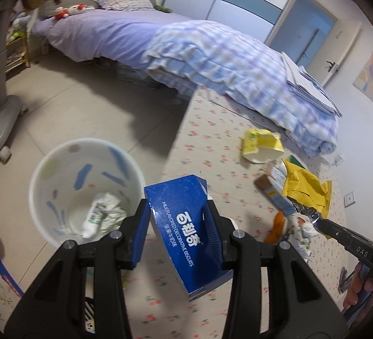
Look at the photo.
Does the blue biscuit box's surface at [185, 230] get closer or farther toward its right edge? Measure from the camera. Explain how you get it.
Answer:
Normal (right, down, forward): [0.19, -0.59, -0.78]
Result: Farther
